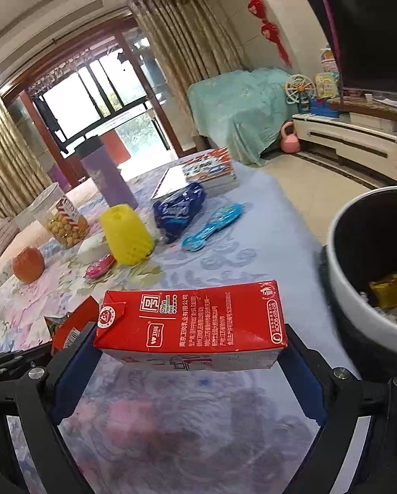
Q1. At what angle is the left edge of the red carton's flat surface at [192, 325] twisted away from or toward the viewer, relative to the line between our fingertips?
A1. away by 7 degrees

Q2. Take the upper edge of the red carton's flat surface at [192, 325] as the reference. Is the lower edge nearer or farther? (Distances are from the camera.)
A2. nearer

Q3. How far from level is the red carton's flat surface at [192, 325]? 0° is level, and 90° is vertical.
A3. 22 degrees

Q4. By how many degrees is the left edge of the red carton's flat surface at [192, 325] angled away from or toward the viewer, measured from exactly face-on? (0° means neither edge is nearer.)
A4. away by 6 degrees

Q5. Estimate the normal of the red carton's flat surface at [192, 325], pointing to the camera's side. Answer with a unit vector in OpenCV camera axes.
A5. (-0.08, -0.65, -0.76)

